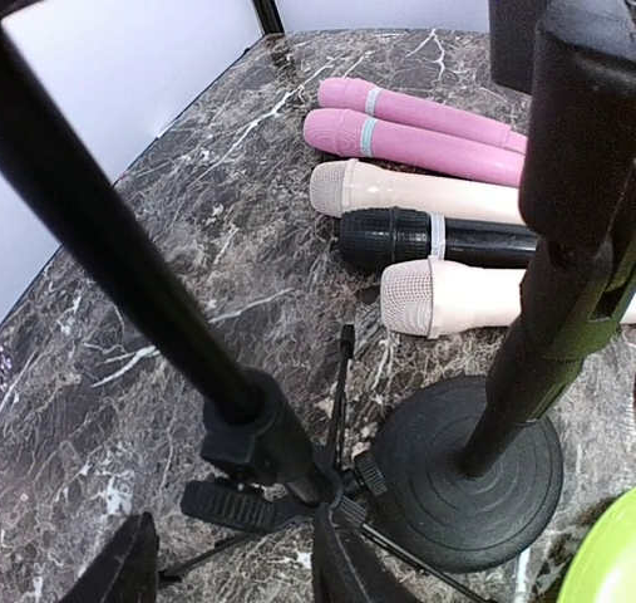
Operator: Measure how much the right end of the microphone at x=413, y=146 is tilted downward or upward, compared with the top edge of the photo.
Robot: Downward by 13 degrees
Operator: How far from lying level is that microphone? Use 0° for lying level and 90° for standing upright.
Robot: 5 degrees
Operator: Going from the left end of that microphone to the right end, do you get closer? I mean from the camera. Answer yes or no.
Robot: Yes
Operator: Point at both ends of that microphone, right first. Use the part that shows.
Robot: x=520, y=176 and x=303, y=125
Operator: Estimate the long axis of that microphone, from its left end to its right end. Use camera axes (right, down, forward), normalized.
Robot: [0.89, 0.32, -0.31]
